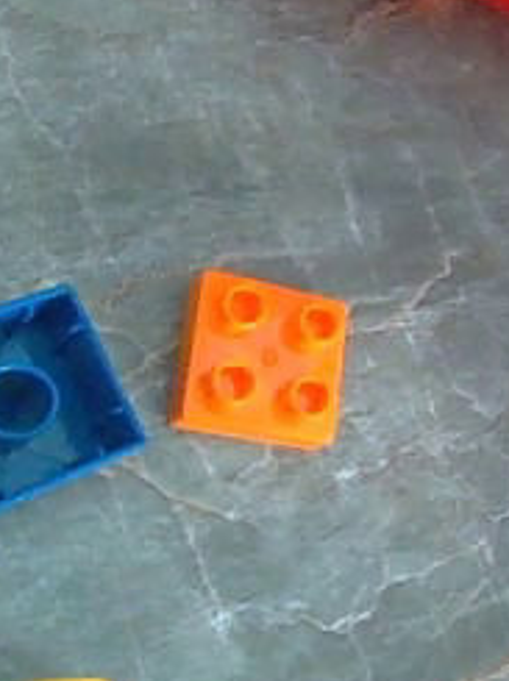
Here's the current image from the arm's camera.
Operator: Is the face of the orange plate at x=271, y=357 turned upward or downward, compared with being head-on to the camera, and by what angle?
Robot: up by 11°
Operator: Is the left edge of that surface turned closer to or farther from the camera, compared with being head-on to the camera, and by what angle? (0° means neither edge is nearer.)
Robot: closer by 18°
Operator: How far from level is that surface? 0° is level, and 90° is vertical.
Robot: 5°
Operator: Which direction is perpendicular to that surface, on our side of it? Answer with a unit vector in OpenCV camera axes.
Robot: x=0.29, y=-0.20, z=-0.94
